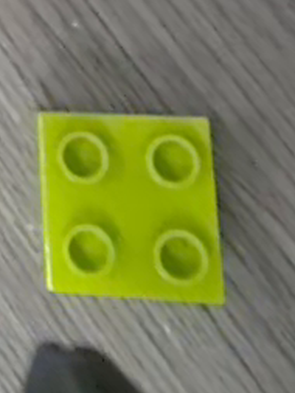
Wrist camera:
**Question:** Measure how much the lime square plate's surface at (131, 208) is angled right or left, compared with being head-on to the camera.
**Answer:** Right by 5°.

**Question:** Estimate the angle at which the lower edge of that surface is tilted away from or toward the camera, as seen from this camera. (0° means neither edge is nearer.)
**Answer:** Away by 2°.

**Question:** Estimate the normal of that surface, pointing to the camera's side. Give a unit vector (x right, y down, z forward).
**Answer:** (0.10, 0.02, -0.99)

